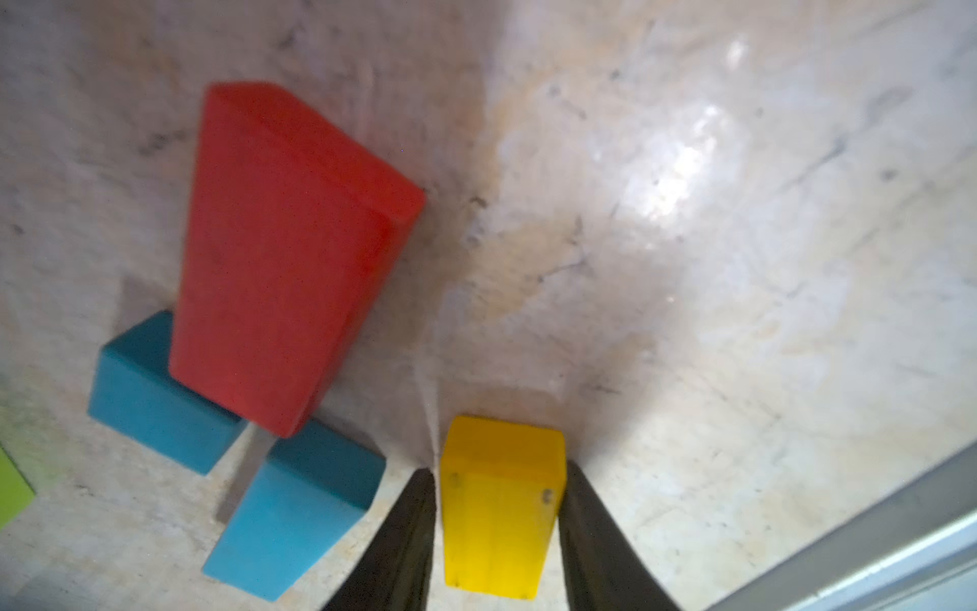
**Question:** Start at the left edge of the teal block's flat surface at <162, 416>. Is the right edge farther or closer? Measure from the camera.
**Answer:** closer

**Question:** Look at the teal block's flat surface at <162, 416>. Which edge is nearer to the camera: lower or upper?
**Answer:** the upper edge

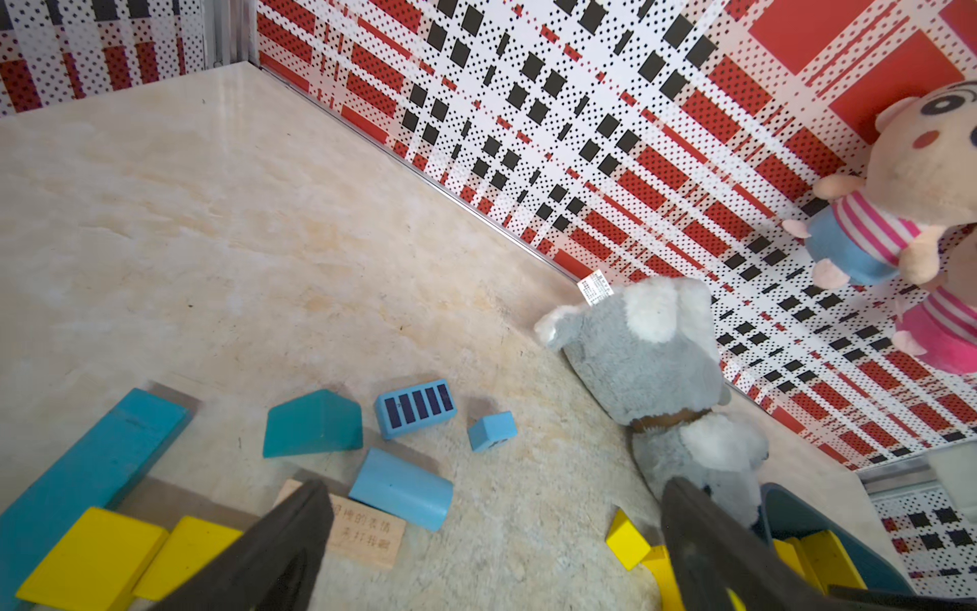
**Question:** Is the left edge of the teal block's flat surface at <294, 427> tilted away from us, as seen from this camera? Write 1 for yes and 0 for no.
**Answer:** 1

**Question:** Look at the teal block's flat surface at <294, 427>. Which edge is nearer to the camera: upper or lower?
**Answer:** the lower edge

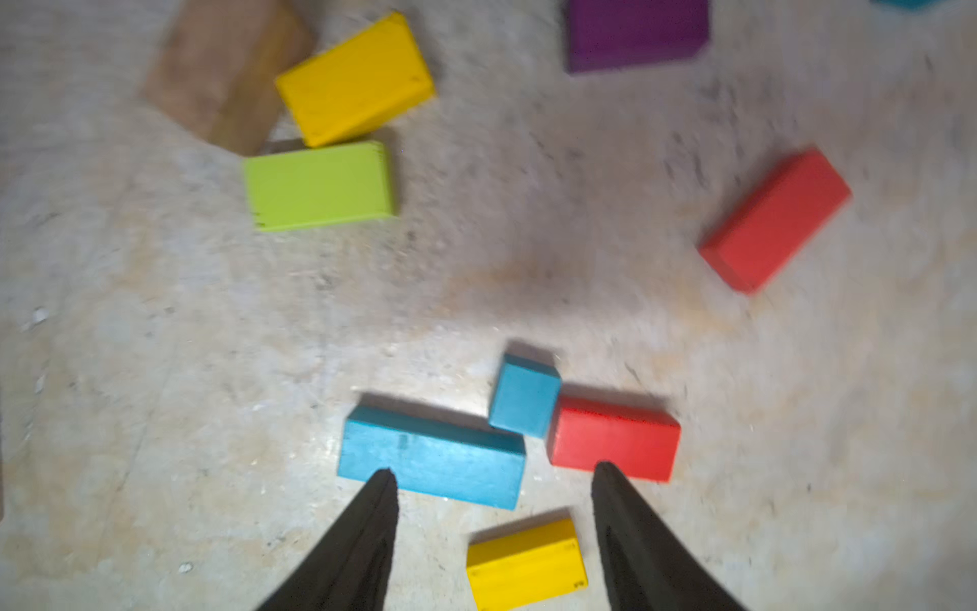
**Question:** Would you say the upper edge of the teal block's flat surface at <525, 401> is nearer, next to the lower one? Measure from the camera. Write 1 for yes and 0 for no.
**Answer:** 1

